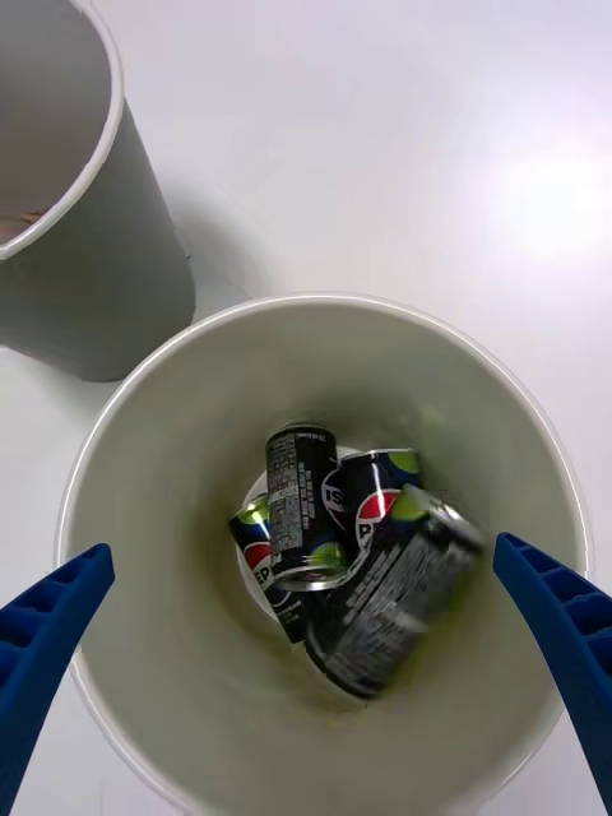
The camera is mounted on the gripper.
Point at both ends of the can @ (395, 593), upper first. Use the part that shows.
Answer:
(456, 511) and (331, 680)
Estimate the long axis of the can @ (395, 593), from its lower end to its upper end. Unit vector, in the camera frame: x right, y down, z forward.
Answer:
x=0.54, y=-0.83, z=-0.14
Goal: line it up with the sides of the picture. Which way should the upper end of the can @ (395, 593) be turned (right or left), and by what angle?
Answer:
turn it left by 37 degrees
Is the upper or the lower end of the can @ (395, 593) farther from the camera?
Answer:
the lower end
